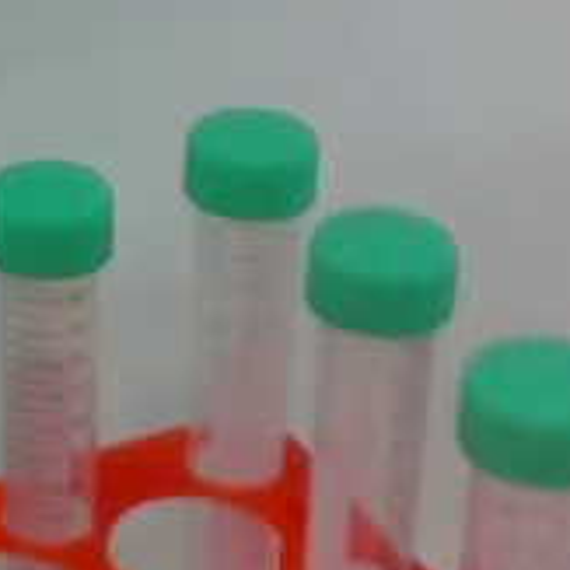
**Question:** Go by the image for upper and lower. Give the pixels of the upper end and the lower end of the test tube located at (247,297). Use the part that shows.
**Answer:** (256,111) and (239,486)

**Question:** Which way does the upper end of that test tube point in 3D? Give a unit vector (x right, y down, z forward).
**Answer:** x=0.06, y=-0.84, z=-0.55

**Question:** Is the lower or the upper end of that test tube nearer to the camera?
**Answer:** the upper end

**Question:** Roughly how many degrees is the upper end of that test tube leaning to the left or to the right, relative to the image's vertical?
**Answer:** 3 degrees to the right

